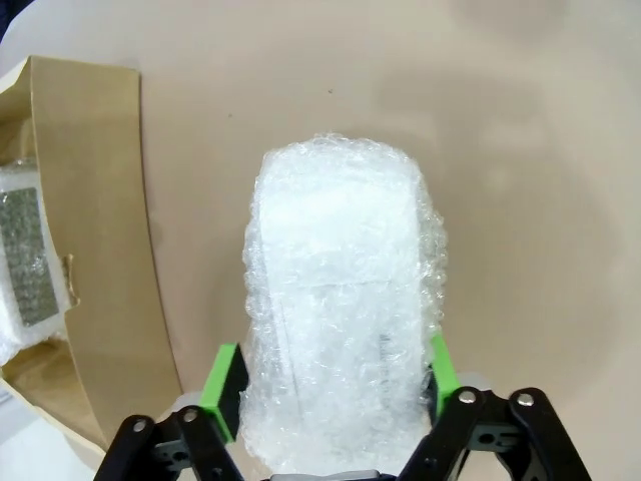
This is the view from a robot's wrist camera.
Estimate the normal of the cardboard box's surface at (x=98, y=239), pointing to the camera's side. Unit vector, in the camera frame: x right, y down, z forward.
x=0.96, y=0.03, z=-0.29
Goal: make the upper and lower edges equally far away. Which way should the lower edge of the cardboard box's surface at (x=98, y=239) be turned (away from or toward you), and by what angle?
Turn it toward me by 2 deg
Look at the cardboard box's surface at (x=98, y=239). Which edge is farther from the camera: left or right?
Right
